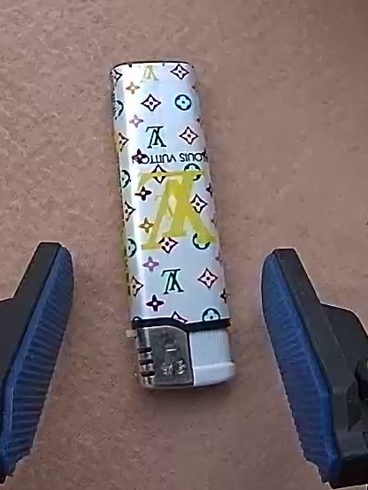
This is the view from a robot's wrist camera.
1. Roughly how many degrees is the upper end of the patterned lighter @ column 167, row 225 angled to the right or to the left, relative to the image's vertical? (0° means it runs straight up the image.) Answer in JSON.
{"direction": "left", "degrees": 6}
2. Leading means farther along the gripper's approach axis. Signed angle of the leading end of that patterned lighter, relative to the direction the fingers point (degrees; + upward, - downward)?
54
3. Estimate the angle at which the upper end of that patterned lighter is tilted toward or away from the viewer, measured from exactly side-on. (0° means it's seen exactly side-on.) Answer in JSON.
{"direction": "away", "degrees": 10}
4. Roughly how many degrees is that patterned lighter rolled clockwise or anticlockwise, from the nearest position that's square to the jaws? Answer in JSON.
{"direction": "anticlockwise", "degrees": 7}
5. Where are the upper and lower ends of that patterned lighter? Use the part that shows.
column 151, row 60 and column 184, row 390
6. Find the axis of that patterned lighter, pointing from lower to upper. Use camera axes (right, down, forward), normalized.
[-0.11, -0.99, 0.12]
